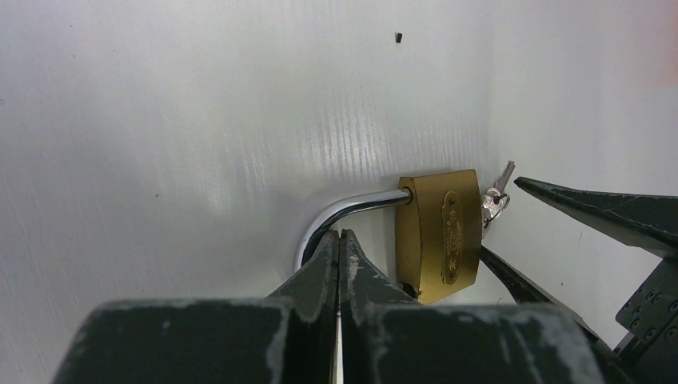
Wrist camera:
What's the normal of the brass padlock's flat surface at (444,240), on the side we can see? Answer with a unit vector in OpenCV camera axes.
[0.52, 0.04, -0.85]
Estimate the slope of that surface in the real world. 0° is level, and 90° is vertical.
4°
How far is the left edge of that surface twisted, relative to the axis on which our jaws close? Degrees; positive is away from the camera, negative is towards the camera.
-32
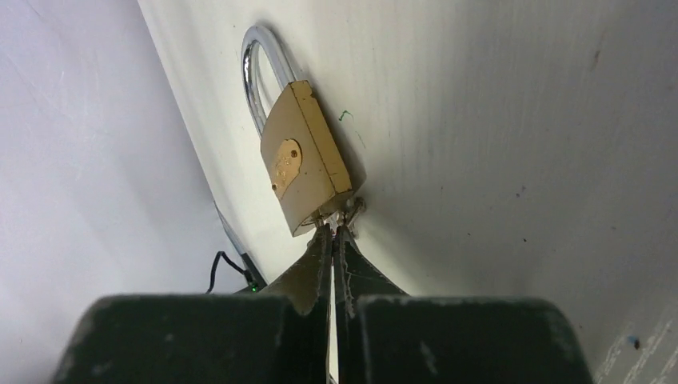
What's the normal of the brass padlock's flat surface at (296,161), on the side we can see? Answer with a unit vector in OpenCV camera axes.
[-0.79, 0.18, -0.59]
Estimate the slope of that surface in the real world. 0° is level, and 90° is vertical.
16°
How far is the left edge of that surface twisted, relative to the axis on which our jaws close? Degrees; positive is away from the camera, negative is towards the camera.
52
